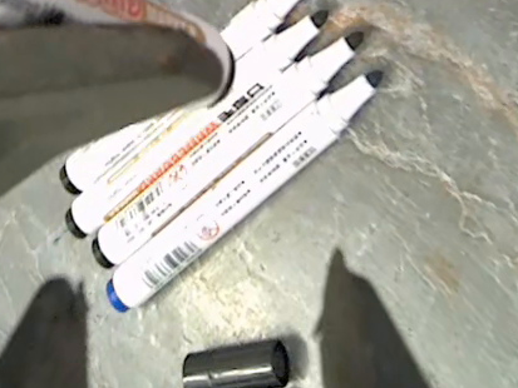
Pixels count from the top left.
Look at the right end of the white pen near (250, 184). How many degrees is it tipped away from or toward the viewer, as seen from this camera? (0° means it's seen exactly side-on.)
Toward the viewer by 21 degrees.
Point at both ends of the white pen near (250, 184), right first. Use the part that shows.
(382, 73) and (110, 303)
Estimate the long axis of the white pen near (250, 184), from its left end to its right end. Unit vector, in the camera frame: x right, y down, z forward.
[0.75, -0.56, -0.35]
